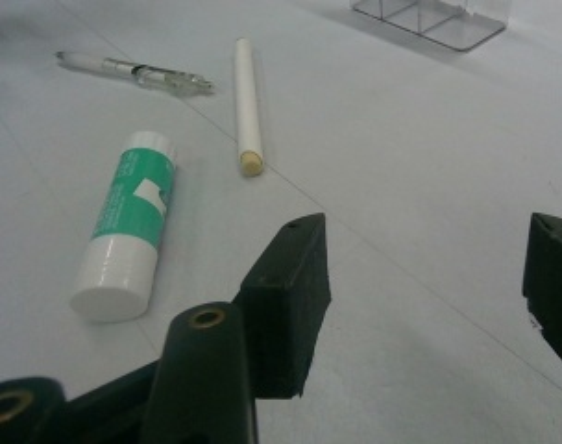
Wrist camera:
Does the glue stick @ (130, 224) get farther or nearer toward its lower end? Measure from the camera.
Nearer
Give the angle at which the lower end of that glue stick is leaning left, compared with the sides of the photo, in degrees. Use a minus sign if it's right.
15
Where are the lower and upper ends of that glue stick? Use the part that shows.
(104, 321) and (154, 132)
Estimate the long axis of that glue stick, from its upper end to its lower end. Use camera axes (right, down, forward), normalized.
(0.03, 0.76, -0.65)
